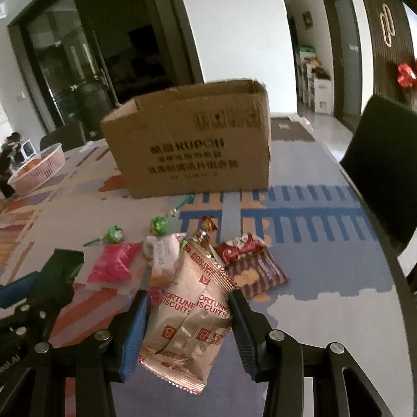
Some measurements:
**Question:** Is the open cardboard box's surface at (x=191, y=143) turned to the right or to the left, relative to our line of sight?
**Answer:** To the left

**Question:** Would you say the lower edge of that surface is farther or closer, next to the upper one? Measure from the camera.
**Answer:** Farther

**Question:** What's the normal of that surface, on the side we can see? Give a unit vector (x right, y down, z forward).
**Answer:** [-0.11, 0.69, -0.71]

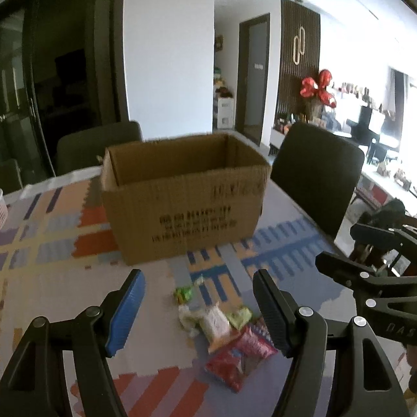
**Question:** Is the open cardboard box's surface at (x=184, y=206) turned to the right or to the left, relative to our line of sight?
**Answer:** To the right

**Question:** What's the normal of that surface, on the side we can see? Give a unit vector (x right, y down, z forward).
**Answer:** [0.32, 0.63, -0.71]

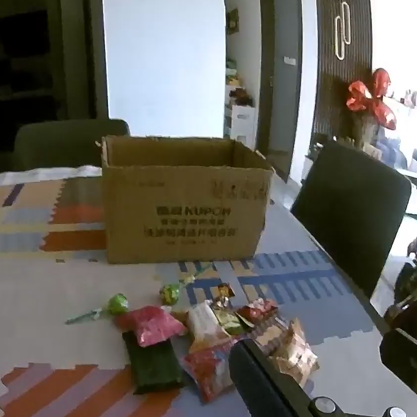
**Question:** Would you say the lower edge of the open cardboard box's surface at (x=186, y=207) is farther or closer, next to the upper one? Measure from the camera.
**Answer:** Farther

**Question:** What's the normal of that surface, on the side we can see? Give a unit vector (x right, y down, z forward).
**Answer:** [0.26, 0.49, -0.83]

